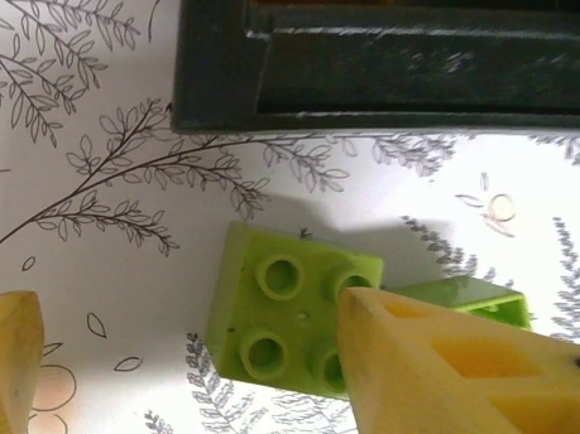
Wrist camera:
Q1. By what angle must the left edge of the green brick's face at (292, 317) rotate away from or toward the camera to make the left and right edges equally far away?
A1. Turn it away from the camera by 12°.

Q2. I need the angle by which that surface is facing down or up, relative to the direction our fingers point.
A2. Up by 32°.

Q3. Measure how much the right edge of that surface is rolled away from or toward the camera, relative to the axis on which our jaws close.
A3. 0°.

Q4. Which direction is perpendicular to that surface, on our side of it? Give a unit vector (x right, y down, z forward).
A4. (0.21, 0.06, -0.98)

